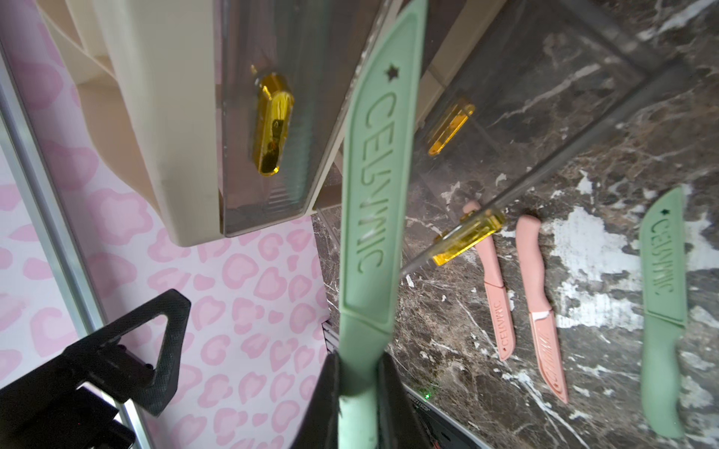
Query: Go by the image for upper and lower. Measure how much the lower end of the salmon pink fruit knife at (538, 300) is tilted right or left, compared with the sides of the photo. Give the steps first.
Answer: Ends: lower (558, 402); upper (521, 216)
Result: 11° right.
